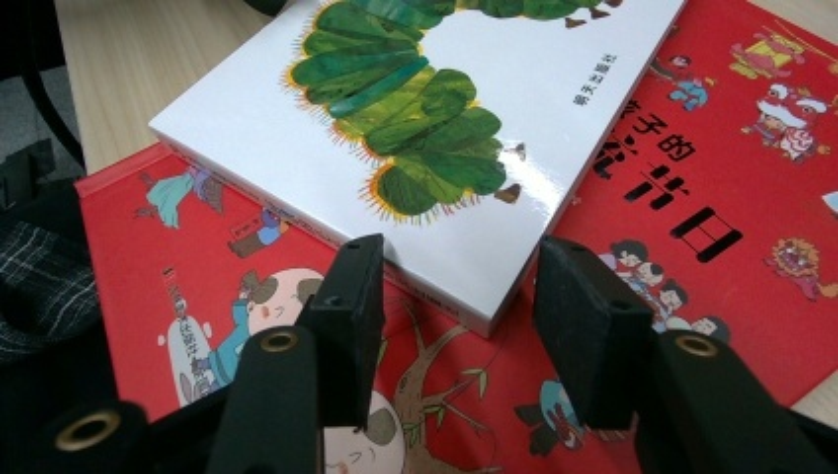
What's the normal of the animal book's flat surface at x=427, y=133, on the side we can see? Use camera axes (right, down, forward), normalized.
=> x=-0.10, y=-0.49, z=-0.86
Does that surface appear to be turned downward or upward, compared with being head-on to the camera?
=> up
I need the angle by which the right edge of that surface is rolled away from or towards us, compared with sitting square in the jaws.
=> 6° towards
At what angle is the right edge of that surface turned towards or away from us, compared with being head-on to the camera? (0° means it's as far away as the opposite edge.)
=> 6° towards
